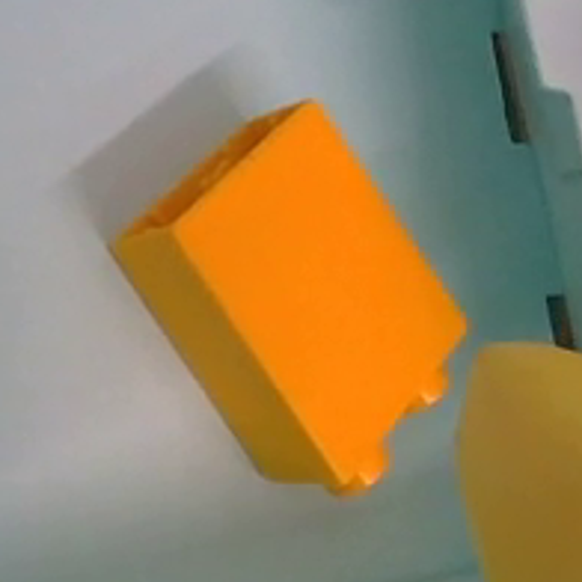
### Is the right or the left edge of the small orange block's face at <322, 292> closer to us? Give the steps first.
Normal (right, down, forward): [0.59, -0.11, -0.80]
Result: Left

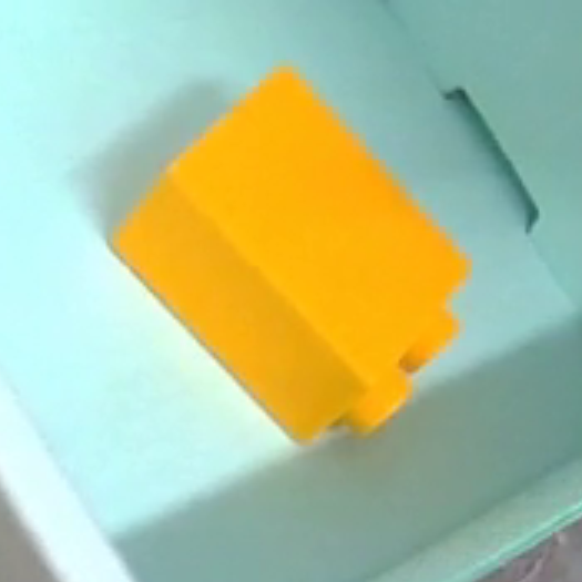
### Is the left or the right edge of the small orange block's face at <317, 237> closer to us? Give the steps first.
Normal (right, down, forward): [0.52, -0.50, -0.69]
Result: Left

